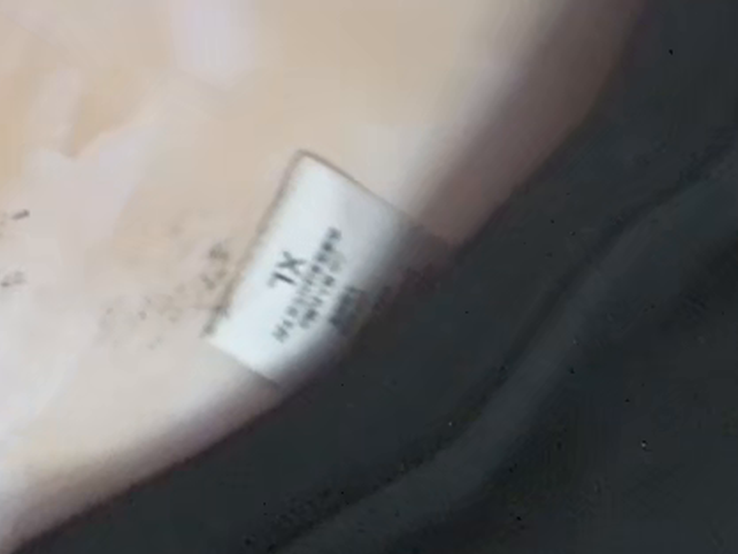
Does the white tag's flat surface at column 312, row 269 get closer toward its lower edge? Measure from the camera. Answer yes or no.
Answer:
No.
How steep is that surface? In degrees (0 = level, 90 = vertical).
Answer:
1 degree.
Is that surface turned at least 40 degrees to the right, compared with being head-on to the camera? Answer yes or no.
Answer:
No.
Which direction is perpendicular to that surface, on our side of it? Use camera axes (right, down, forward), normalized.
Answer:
[0.43, 0.30, -0.85]
